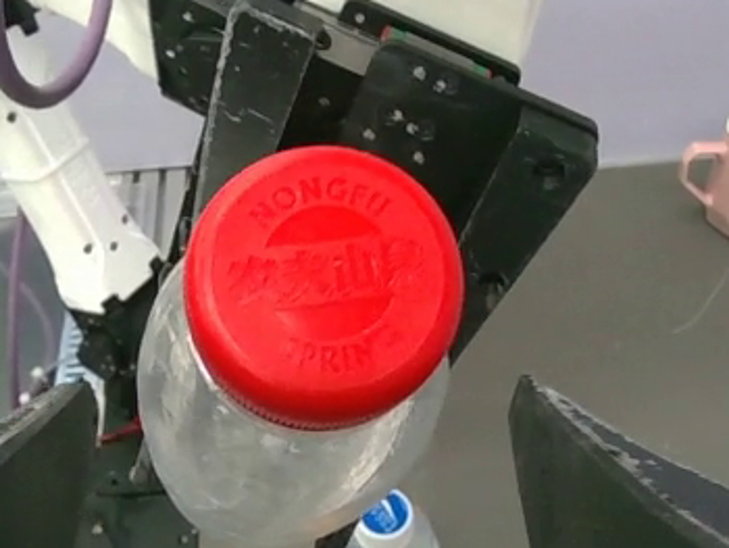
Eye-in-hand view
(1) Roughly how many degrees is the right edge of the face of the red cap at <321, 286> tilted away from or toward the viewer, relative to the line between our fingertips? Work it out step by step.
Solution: Normal (right, down, forward): [0.05, -0.33, -0.94]
Line between the fingertips: [1.00, 0.01, 0.06]
Result: 1 degree toward the viewer.
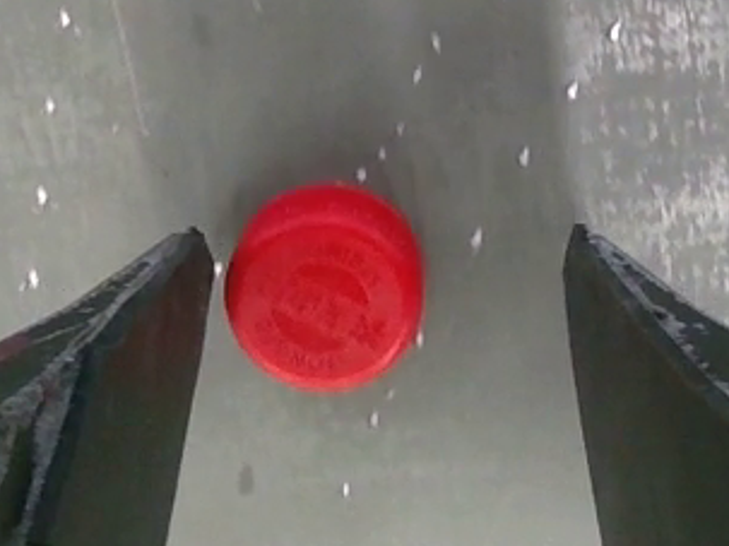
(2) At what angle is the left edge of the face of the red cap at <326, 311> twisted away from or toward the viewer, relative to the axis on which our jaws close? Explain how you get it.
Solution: Normal (right, down, forward): [0.02, 0.33, -0.94]
Line between the fingertips: [1.00, 0.01, -0.03]
Result: 3 degrees toward the viewer.
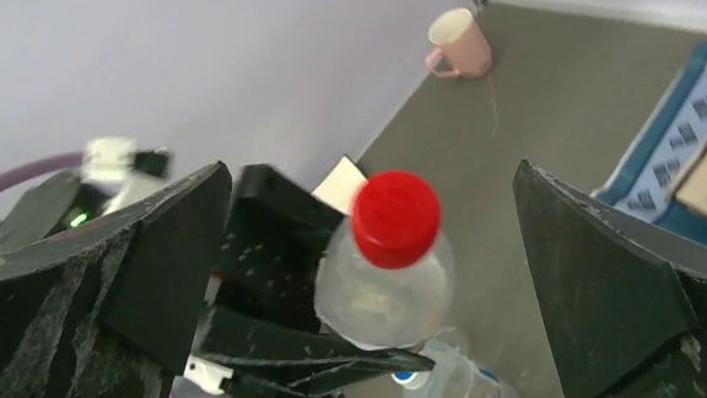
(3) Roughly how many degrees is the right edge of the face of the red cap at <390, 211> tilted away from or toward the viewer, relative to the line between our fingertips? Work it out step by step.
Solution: Normal (right, down, forward): [-0.07, -0.41, -0.91]
Line between the fingertips: [1.00, 0.01, -0.05]
Result: 2 degrees toward the viewer.
